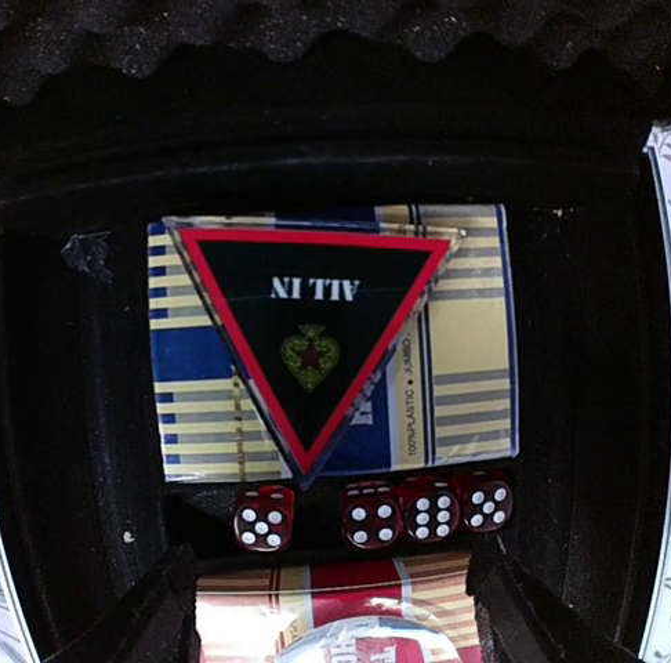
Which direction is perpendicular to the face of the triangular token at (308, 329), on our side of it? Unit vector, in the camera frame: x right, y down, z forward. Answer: (0.06, -0.01, -1.00)
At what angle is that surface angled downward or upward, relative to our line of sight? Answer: 1° up.
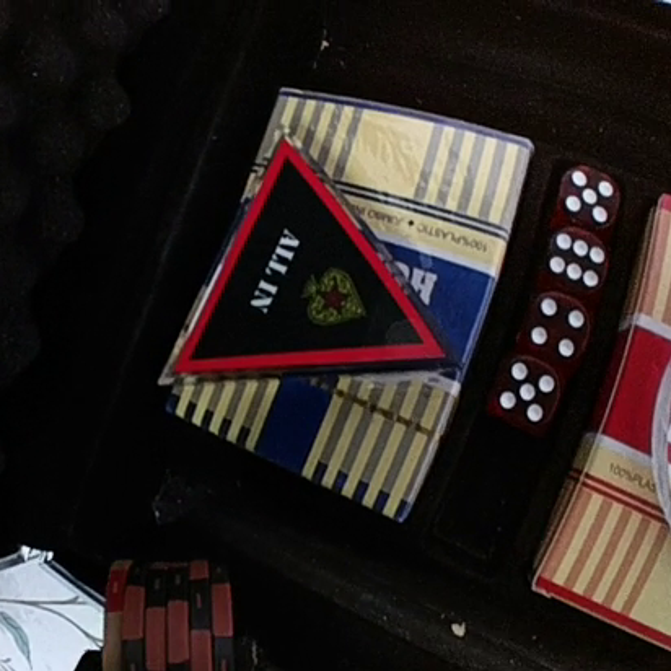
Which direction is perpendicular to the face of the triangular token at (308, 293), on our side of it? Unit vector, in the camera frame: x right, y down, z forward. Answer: (-0.24, -0.17, -0.96)
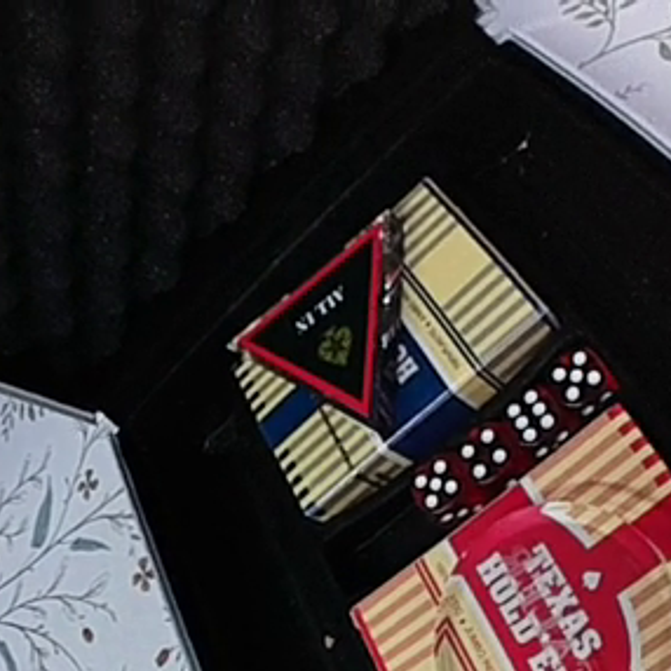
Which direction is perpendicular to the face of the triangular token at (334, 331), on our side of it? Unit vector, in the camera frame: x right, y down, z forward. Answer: (-0.56, -0.36, -0.75)
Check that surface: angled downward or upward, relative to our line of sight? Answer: Up.
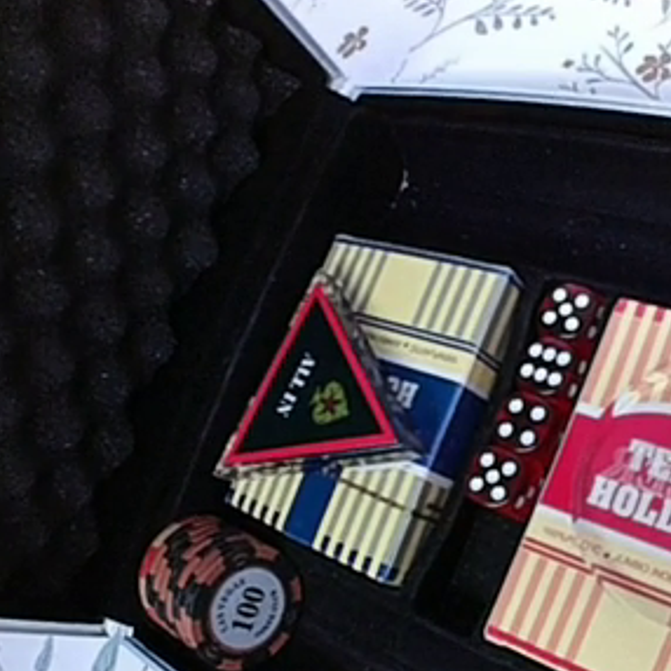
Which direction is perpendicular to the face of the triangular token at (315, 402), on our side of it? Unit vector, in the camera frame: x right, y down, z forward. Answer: (-0.57, -0.37, -0.73)
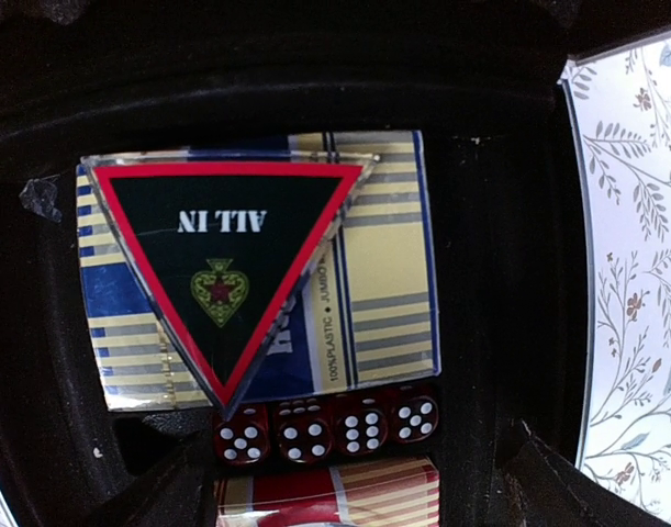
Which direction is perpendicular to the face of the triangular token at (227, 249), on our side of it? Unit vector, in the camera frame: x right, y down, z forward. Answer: (0.15, 0.03, -0.99)
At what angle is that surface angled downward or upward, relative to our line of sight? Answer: 0°.
